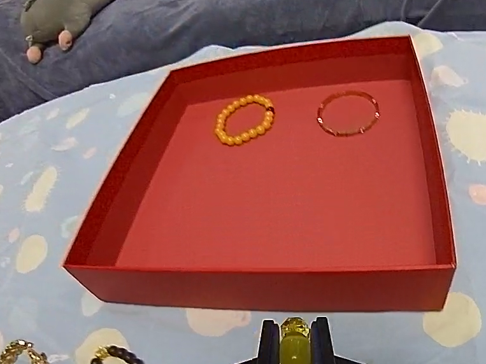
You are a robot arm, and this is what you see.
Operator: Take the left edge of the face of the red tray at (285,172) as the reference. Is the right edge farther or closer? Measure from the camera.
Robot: closer
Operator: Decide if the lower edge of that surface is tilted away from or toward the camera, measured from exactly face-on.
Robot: toward the camera
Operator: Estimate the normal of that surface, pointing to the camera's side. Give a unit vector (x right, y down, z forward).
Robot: x=-0.31, y=-0.67, z=-0.68
